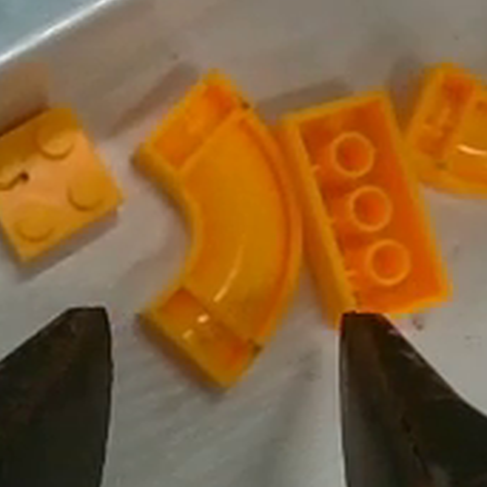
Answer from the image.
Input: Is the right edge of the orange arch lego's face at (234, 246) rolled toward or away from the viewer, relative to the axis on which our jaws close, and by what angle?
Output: 12° away from the viewer
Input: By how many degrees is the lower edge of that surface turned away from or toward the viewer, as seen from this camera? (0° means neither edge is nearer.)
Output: 5° toward the viewer
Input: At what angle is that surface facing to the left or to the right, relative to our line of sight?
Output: 10° to the right
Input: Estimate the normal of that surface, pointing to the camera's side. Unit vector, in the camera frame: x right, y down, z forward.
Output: [0.18, -0.09, -0.98]
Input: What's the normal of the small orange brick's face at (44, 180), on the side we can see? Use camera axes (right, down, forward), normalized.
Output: [0.22, -0.12, -0.97]
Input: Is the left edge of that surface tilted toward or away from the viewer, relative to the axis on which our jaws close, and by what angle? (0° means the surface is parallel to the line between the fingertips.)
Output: 15° toward the viewer
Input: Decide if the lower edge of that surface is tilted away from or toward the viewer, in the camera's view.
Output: toward the viewer
